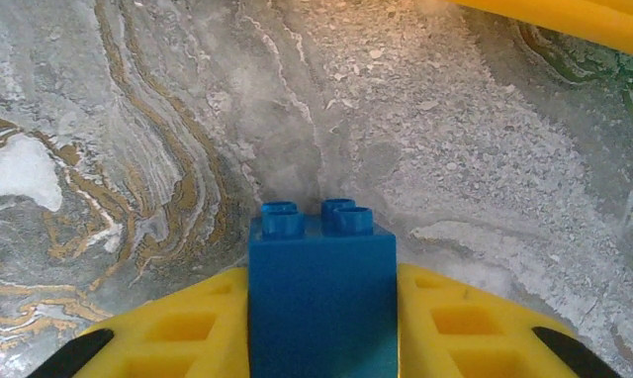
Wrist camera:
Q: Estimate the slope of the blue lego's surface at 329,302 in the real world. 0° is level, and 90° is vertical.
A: 4 degrees.
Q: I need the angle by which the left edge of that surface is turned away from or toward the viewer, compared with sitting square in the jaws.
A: 7 degrees toward the viewer.
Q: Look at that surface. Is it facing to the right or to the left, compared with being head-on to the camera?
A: To the right.
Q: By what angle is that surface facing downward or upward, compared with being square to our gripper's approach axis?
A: 25 degrees upward.
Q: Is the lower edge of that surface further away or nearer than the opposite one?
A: Further away.
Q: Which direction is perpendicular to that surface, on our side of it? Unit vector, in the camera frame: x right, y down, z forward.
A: (0.12, 0.12, -0.99)
